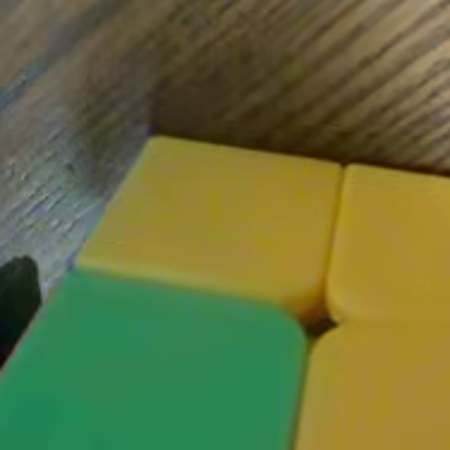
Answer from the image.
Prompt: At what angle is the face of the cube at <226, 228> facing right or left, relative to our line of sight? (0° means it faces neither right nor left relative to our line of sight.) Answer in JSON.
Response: {"direction": "right", "degrees": 5}

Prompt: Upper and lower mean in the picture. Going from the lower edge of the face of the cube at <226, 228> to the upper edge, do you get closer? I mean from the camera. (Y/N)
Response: N

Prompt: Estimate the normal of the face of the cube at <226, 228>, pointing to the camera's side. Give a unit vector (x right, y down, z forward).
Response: [0.05, -0.80, -0.60]

